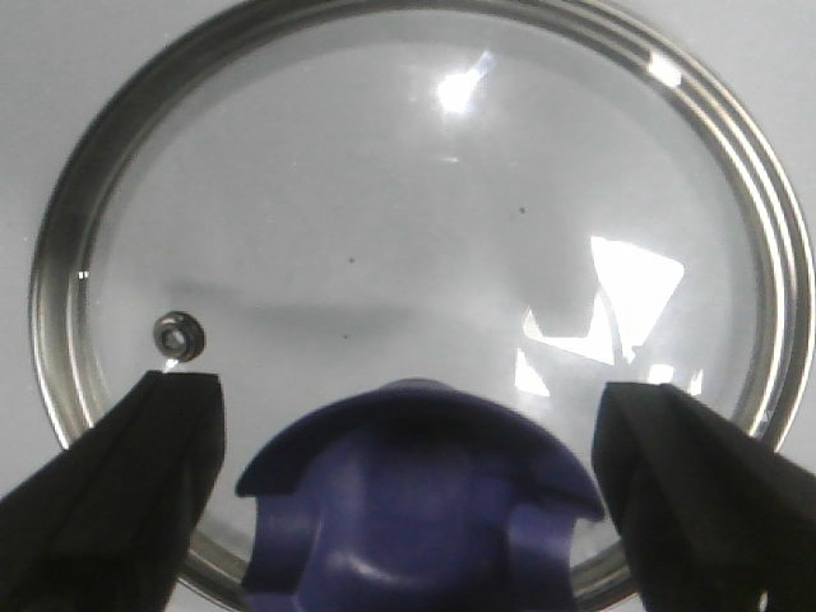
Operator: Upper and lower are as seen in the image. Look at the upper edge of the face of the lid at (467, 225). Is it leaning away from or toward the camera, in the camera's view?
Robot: toward the camera
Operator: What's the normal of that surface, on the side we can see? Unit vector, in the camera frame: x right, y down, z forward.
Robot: x=-0.01, y=0.43, z=-0.90
